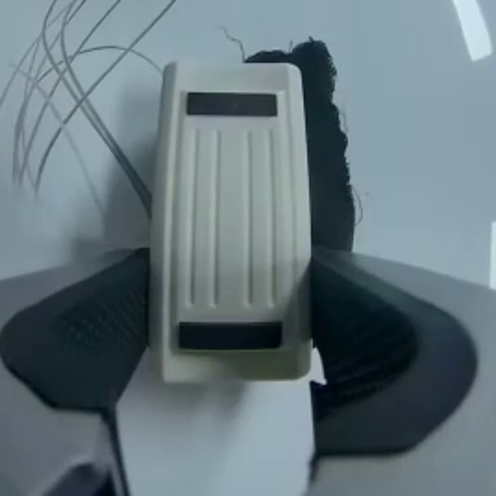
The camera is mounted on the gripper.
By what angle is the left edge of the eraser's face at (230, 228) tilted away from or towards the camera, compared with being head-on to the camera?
3 degrees towards the camera.
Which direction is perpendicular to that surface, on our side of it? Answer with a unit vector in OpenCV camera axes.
(0.10, 0.15, -0.98)
